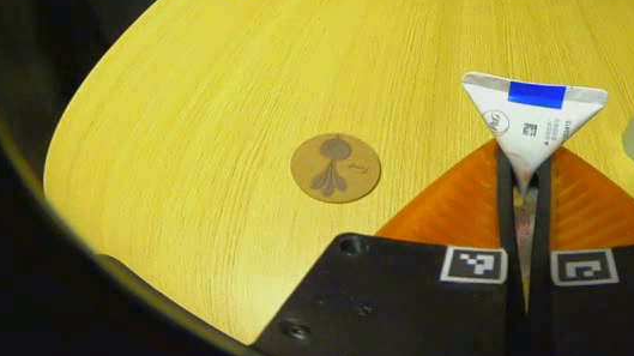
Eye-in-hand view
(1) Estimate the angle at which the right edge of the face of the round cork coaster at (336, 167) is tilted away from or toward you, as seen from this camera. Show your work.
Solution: Normal (right, down, forward): [-0.25, -0.43, -0.87]
Result: 14° toward
